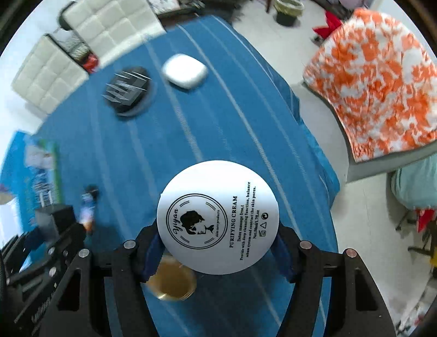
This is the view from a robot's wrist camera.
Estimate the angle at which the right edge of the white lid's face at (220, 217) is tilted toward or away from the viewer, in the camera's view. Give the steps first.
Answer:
Normal (right, down, forward): (0.00, 0.00, -1.00)
Result: 0 degrees
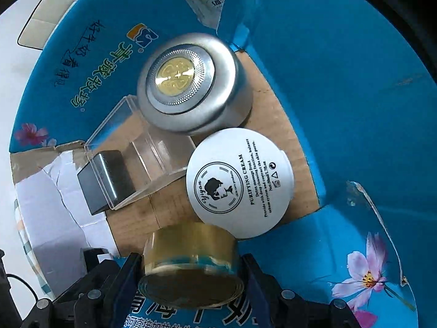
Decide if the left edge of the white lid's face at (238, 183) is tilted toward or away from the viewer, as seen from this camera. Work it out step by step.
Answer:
Normal (right, down, forward): (-0.37, 0.04, -0.93)
Result: Away
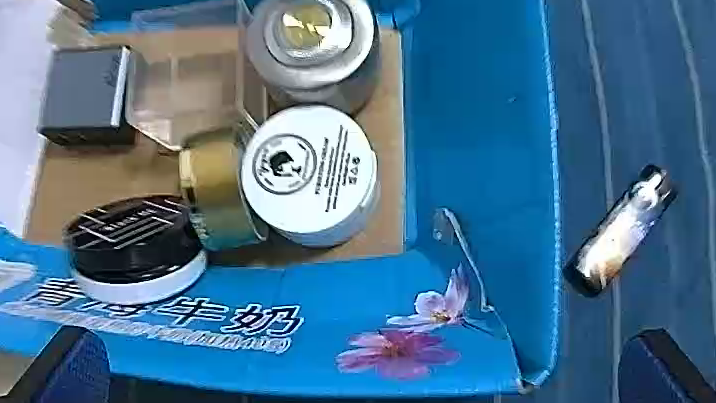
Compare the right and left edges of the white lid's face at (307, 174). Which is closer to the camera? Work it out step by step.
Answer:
Normal (right, down, forward): (-0.13, -0.25, -0.96)
Result: Right
